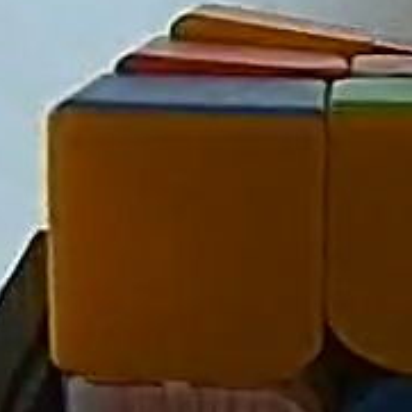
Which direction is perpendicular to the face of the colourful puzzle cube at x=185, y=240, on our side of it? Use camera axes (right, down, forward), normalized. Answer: [-0.14, 0.18, -0.97]
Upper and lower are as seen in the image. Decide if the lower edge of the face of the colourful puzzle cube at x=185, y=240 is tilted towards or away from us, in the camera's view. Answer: Away.
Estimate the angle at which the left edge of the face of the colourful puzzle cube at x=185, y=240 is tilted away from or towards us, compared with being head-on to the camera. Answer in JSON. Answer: {"direction": "away", "degrees": 9}
